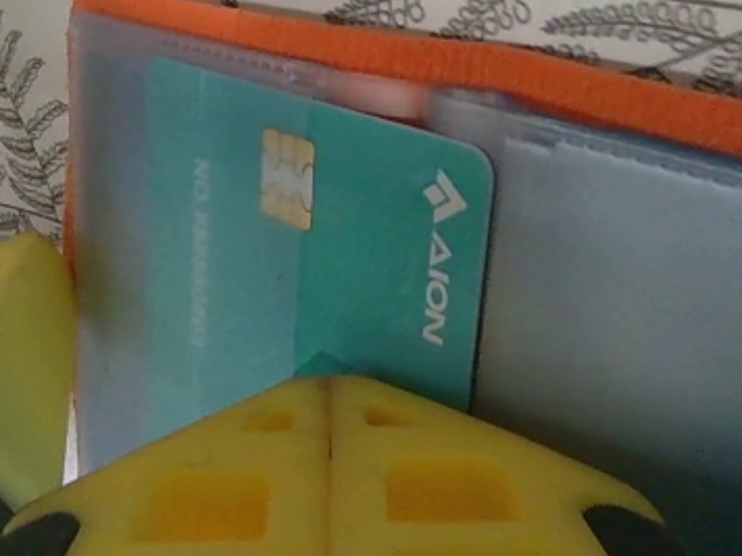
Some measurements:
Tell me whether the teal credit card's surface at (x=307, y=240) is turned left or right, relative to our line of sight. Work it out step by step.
Normal (right, down, forward): x=-0.60, y=0.32, z=-0.74
Result: left
